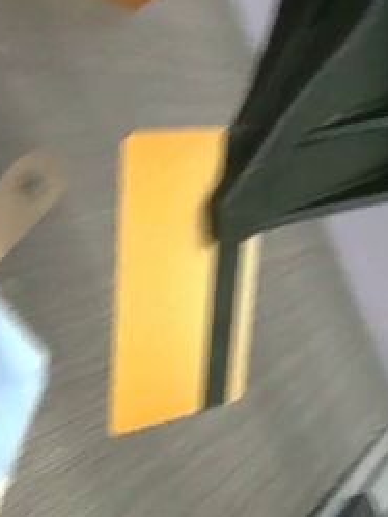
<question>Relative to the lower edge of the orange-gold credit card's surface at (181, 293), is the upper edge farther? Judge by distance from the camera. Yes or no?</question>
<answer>no</answer>
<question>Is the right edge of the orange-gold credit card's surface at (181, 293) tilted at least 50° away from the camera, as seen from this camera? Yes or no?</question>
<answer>no</answer>
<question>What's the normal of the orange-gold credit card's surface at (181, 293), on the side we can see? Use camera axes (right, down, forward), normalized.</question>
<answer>(0.66, 0.18, -0.73)</answer>
